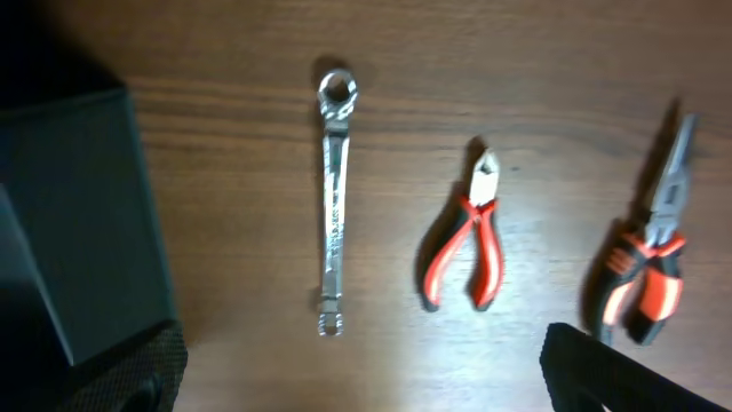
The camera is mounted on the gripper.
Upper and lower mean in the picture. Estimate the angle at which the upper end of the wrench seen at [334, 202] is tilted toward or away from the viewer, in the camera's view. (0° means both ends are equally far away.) toward by 33°
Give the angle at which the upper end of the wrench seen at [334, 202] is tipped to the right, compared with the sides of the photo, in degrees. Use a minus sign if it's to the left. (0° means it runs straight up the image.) 1
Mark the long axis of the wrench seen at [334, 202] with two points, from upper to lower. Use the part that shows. [337, 69] and [331, 335]
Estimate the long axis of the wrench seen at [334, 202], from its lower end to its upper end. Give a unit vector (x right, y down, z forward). [0.06, -0.87, -0.48]
